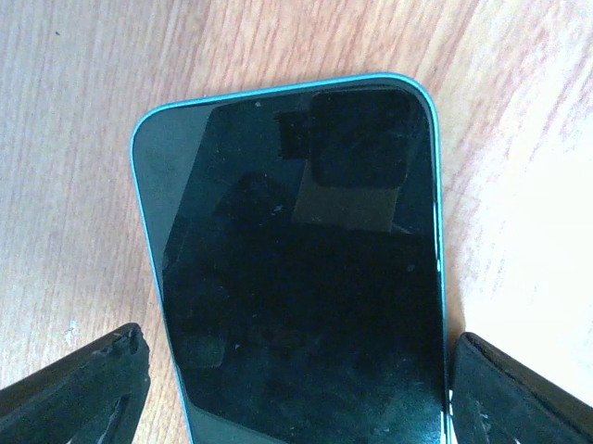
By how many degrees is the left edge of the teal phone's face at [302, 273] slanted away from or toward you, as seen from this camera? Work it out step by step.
Normal (right, down, forward): (-0.20, 0.21, -0.96)
Result: away from me by 11 degrees
